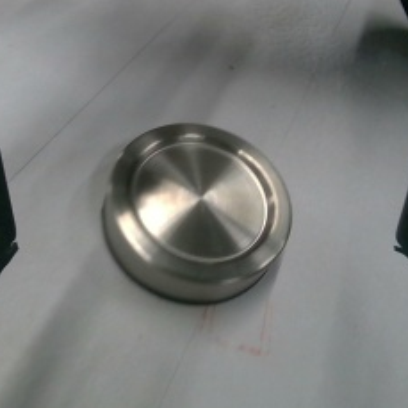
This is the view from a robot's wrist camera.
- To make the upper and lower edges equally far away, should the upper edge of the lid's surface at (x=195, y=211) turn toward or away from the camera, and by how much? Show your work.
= Normal (right, down, forward): (0.25, -0.48, -0.84)
Result: Turn it 28° toward the camera
